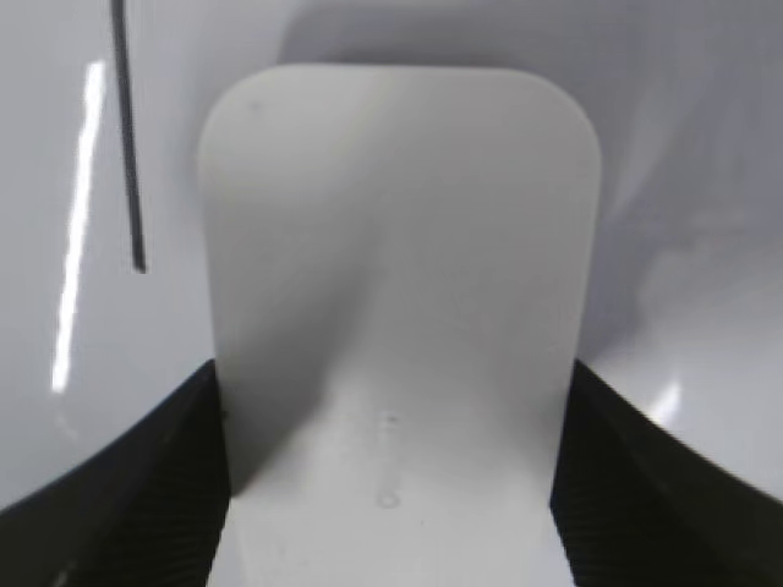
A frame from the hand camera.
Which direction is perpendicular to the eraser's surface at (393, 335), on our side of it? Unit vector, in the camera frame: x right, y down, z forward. x=-0.02, y=0.39, z=-0.92
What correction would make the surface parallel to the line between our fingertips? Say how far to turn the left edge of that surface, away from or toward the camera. turn it 3 degrees toward the camera
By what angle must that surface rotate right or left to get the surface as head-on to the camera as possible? turn it 1 degree right
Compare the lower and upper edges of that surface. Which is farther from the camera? lower
